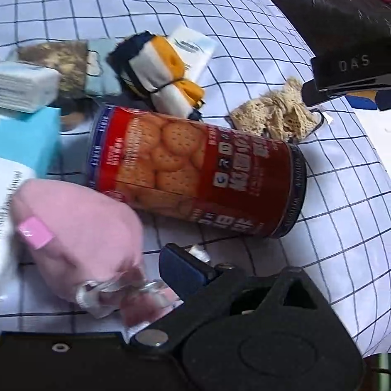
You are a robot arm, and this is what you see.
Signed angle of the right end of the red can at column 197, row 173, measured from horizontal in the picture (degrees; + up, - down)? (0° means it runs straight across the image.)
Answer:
-14
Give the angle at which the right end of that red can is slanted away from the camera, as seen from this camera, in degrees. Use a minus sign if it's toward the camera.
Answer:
7
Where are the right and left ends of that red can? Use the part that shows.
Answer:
column 303, row 201 and column 88, row 148
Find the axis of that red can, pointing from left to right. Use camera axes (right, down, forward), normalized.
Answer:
x=0.96, y=0.23, z=0.12
